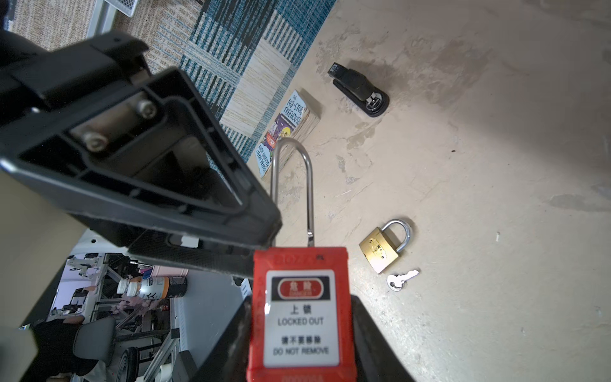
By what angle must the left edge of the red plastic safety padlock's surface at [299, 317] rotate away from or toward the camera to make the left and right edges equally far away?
turn it away from the camera by 1 degree

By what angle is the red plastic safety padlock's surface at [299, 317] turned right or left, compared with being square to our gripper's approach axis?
right by 2 degrees

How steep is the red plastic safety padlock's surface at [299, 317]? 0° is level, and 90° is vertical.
46 degrees

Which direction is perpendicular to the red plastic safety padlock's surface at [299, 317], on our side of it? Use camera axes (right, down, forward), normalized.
(0.04, -0.31, -0.95)

